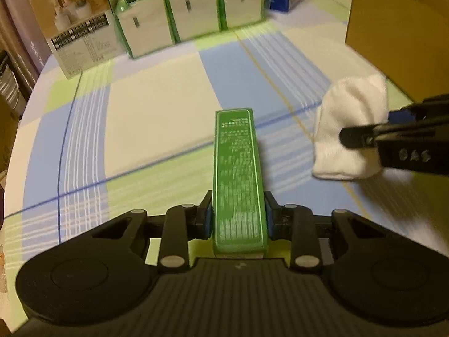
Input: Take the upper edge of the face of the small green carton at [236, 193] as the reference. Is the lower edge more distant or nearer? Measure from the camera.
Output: Nearer
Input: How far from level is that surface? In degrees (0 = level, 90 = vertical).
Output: 7 deg
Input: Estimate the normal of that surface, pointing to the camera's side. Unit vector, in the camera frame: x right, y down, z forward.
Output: [-0.11, -0.59, -0.80]
